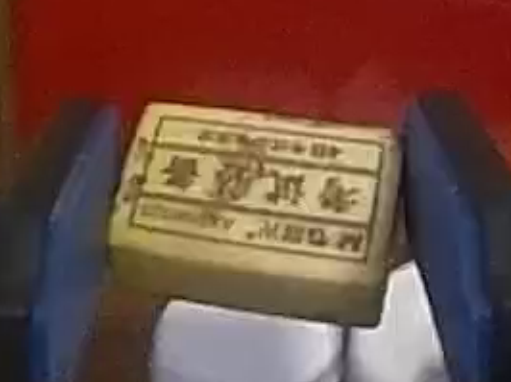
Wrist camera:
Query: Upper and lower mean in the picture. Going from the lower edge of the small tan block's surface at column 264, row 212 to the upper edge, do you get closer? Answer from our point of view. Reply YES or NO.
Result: NO
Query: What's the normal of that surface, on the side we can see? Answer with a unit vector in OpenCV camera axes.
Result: x=-0.04, y=-0.55, z=-0.83
